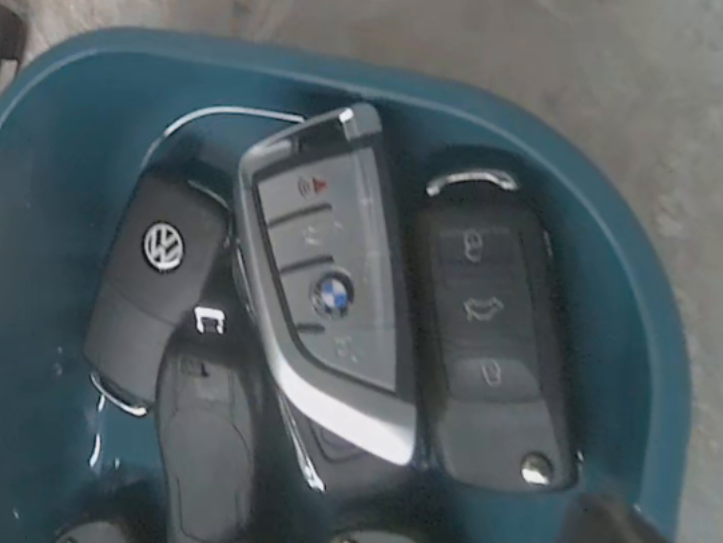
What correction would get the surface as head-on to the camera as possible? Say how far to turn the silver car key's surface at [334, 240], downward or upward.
Turn it downward by 5°
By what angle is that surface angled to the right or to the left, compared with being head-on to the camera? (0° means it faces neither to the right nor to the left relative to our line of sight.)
To the left by 9°
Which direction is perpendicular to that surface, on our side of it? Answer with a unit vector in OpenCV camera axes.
(-0.13, -0.05, -0.99)
